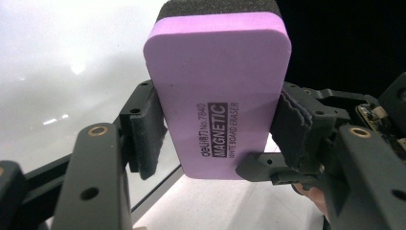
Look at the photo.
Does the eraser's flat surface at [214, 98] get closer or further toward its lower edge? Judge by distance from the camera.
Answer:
Further.
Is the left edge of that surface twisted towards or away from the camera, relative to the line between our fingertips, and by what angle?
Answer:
5 degrees away.
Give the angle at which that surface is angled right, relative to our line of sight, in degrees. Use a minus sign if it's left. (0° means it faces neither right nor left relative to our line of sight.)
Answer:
-3
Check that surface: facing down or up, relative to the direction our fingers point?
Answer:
Down.
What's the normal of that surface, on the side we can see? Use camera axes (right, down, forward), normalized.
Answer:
[-0.09, 0.63, -0.77]
